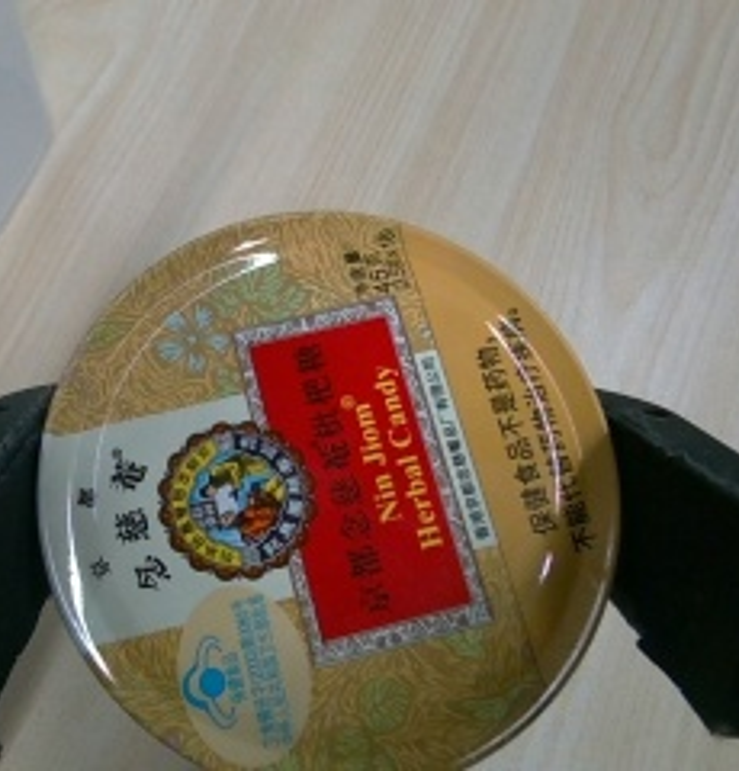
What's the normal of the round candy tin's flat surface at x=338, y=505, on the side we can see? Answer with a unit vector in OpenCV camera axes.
(0.18, -0.18, -0.97)
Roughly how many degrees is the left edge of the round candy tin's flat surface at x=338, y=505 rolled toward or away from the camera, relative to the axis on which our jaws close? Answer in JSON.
{"direction": "toward", "degrees": 1}
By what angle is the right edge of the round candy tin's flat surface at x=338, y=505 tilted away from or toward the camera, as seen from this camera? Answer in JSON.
{"direction": "away", "degrees": 8}
